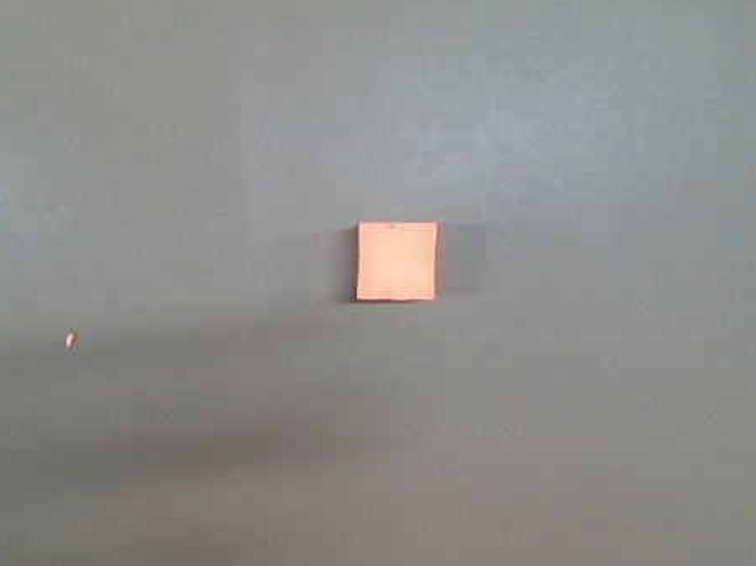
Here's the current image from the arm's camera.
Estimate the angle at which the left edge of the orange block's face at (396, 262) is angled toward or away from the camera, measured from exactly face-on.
Toward by 4°

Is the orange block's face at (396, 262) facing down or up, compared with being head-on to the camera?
Up

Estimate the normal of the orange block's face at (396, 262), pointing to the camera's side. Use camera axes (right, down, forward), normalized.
[0.04, -0.17, -0.99]

